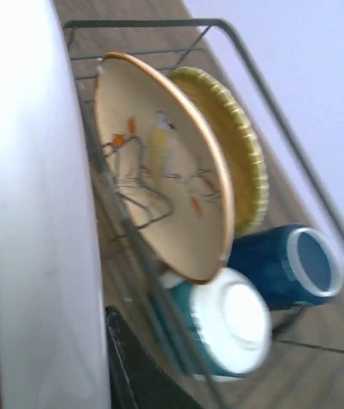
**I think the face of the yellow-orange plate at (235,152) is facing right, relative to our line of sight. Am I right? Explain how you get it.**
Normal (right, down, forward): (-0.86, 0.41, -0.31)
Result: Nope.

